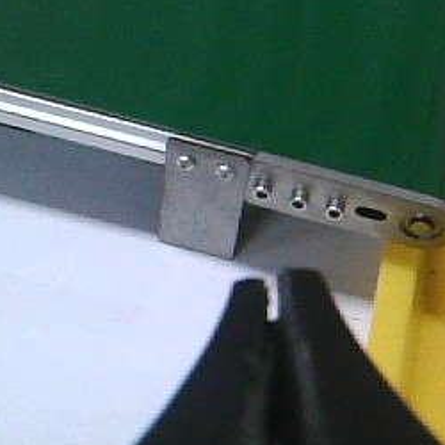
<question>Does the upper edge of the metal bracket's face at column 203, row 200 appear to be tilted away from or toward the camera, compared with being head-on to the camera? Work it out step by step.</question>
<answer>Normal (right, down, forward): x=-0.25, y=0.78, z=-0.58
Result: Toward the camera</answer>
